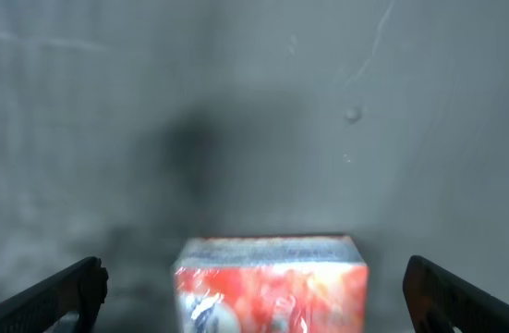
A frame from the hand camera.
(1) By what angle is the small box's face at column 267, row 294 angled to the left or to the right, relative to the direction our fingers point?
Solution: 0°.
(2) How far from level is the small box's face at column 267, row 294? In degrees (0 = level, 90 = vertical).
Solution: 4°.
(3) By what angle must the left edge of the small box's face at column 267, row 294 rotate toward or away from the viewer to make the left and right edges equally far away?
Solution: Turn it away from the viewer by 2°.
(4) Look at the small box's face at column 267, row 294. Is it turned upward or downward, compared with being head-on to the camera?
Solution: Downward.
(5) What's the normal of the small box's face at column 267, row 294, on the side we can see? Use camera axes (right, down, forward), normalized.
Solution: [-0.01, 0.17, -0.99]
